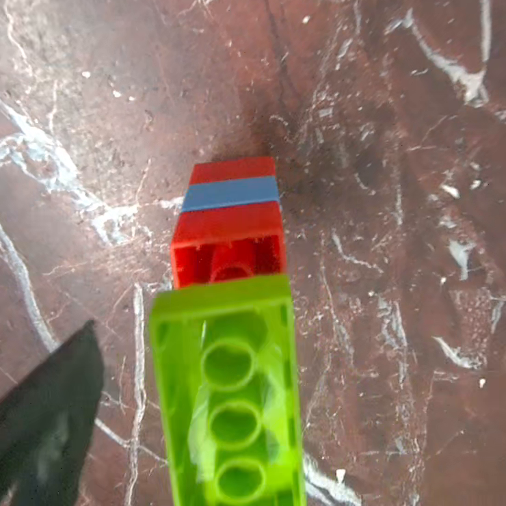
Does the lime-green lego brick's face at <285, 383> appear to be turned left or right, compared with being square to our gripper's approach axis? Right
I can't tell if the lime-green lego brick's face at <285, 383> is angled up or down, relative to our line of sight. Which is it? Down
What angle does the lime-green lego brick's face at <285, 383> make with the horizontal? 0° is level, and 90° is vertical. 0°
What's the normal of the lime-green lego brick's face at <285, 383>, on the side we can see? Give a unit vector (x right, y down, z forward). (0.02, 0.52, -0.86)
